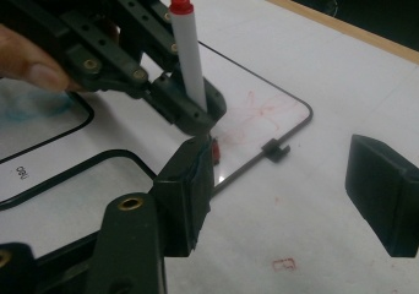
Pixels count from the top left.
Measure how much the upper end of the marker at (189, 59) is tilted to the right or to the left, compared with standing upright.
Left by 5°
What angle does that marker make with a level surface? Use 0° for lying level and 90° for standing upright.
83°
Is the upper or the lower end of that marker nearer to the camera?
Upper
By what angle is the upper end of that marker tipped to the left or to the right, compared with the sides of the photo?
Left by 10°
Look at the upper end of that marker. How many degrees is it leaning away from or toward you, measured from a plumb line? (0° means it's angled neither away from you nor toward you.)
Toward by 5°
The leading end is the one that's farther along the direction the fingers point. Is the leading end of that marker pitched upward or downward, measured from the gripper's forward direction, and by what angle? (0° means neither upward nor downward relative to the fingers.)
Down by 56°
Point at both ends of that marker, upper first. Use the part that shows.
(178, 0) and (199, 111)
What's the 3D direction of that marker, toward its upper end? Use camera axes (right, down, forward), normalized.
(-0.10, -0.61, -0.78)
